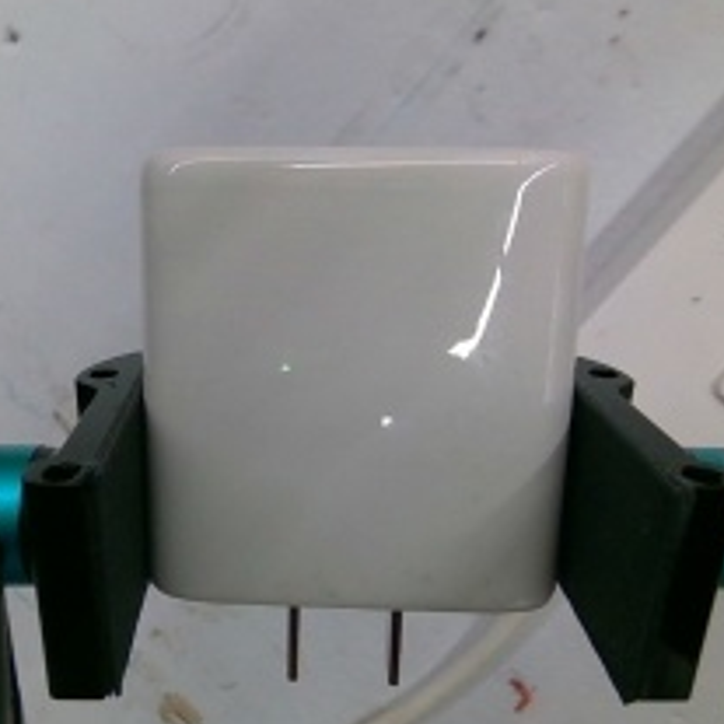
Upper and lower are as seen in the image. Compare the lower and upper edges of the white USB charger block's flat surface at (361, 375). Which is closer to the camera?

Upper.

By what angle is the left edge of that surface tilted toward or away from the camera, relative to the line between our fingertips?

3° away.

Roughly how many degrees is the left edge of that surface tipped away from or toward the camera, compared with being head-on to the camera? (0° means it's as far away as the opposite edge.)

3° toward.

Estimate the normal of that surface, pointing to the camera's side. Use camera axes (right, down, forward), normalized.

x=0.06, y=0.13, z=-0.99

